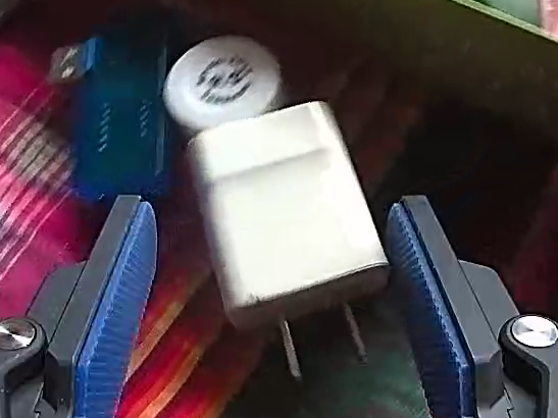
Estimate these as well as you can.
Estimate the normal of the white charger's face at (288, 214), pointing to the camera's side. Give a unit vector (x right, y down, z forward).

[-0.09, -0.40, -0.91]

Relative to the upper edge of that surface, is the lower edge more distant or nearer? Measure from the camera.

nearer

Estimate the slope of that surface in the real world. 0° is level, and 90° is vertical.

1 degree

